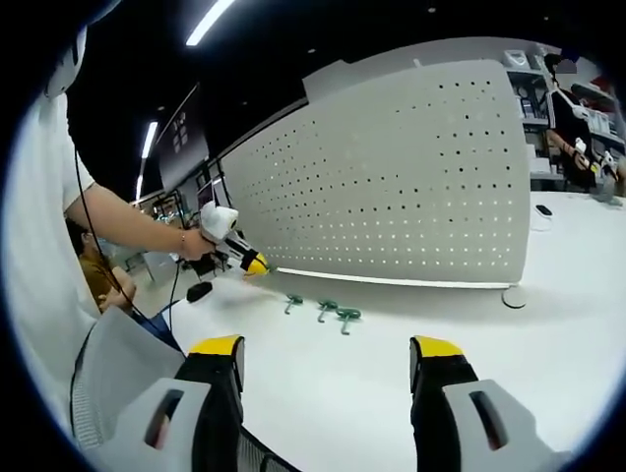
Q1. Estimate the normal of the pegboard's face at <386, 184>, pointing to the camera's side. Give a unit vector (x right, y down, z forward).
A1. (-0.59, 0.39, -0.71)

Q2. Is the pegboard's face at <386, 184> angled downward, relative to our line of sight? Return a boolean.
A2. true

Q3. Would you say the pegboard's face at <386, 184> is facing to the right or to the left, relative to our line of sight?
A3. to the left

